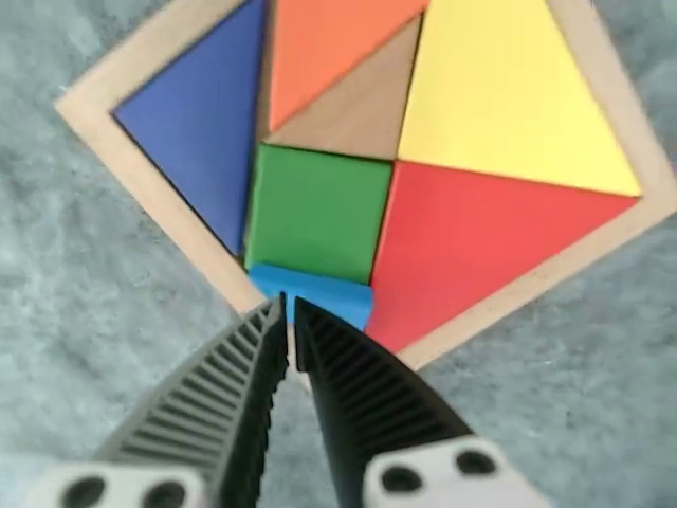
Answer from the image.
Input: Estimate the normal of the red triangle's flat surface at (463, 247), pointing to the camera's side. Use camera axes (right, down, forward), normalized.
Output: (-0.01, 0.41, -0.91)
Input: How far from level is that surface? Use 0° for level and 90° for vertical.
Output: 1°
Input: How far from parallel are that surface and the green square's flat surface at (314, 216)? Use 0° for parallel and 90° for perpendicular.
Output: 1°
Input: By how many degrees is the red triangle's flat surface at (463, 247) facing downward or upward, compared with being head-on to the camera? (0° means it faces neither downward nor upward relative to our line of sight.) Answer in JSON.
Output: {"direction": "down", "degrees": 24}
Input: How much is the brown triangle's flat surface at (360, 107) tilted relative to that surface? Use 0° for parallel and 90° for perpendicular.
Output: 1°
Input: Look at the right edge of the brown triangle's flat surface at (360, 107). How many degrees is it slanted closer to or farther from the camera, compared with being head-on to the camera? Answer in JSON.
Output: {"direction": "farther", "degrees": 2}
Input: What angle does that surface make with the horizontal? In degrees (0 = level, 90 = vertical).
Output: 1°
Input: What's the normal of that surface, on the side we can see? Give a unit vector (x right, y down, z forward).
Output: (0.00, 0.39, -0.92)
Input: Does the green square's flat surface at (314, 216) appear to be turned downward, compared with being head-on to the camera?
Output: yes
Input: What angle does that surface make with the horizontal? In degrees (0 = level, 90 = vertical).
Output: 1°
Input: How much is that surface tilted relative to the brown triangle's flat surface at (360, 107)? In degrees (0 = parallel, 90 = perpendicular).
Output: 1°
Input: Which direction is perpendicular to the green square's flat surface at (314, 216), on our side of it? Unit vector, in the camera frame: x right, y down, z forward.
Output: (0.01, 0.40, -0.92)
